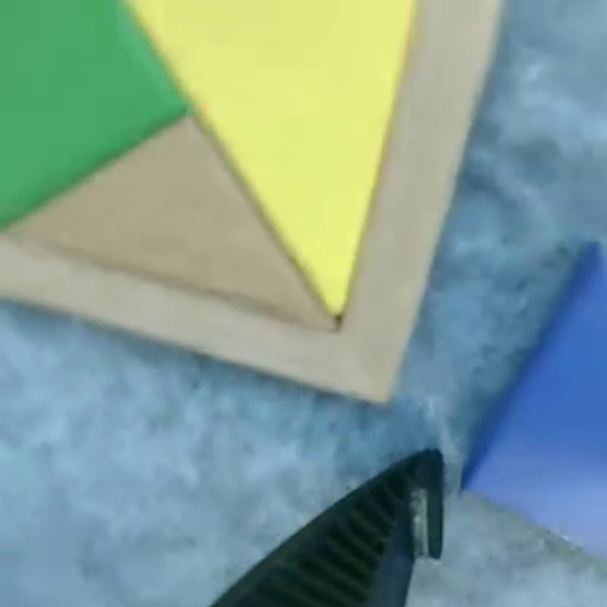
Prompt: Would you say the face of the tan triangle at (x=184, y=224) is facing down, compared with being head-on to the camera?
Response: yes

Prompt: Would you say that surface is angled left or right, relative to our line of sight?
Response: left

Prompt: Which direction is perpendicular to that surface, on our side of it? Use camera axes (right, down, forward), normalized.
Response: [-0.27, 0.32, -0.91]

